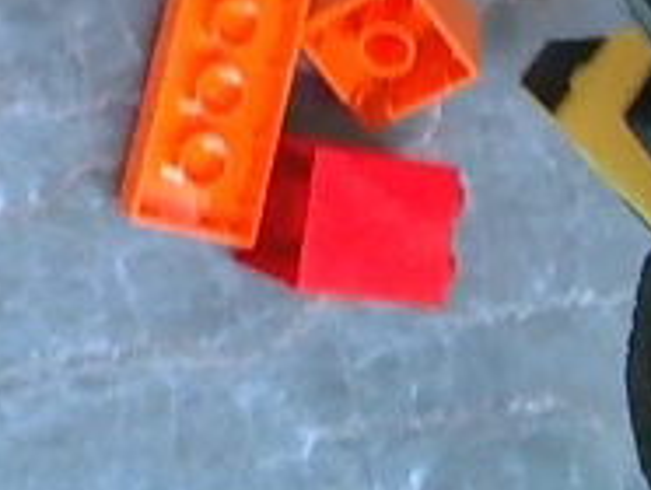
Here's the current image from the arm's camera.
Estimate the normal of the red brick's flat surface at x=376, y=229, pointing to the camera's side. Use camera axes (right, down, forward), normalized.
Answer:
[0.48, 0.17, -0.86]
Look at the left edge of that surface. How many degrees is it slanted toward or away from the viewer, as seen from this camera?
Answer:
Toward by 31 degrees
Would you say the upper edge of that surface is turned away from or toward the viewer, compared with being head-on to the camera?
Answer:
Toward
